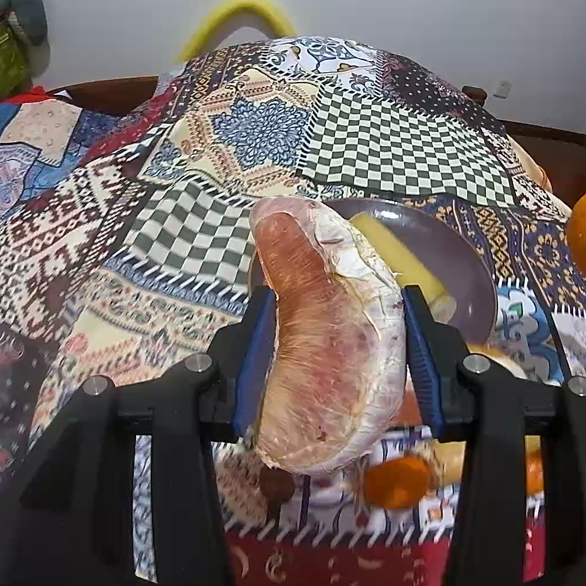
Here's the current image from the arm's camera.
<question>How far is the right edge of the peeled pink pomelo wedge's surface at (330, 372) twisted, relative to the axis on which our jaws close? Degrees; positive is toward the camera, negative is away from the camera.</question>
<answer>30</answer>
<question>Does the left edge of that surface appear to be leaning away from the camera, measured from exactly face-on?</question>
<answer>yes</answer>
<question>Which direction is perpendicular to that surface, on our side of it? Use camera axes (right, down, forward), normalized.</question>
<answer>(-0.59, -0.21, -0.78)</answer>
